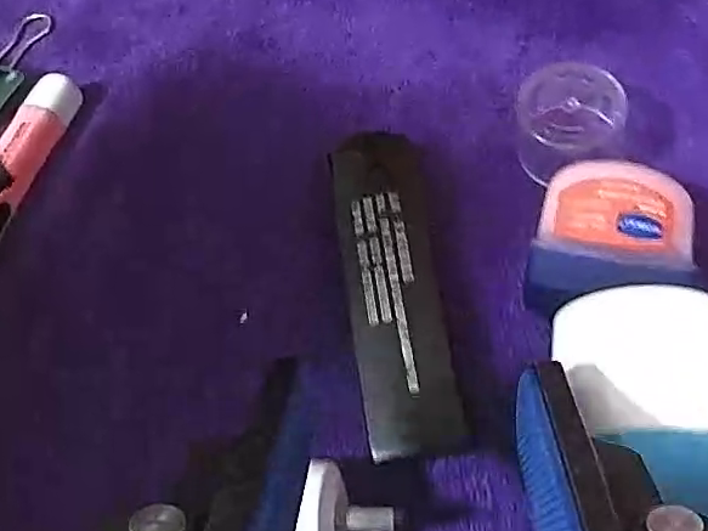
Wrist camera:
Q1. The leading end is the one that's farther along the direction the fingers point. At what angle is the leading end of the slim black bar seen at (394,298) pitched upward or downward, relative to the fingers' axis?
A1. 43 deg up

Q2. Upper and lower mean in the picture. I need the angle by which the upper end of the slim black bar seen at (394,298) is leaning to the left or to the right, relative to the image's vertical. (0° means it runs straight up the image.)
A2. 10 deg left

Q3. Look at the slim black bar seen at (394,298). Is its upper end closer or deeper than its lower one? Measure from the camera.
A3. deeper

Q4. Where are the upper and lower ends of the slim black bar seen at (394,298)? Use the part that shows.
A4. (365,135) and (425,460)

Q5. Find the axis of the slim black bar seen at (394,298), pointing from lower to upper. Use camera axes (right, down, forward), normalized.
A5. (-0.14, -0.88, 0.45)

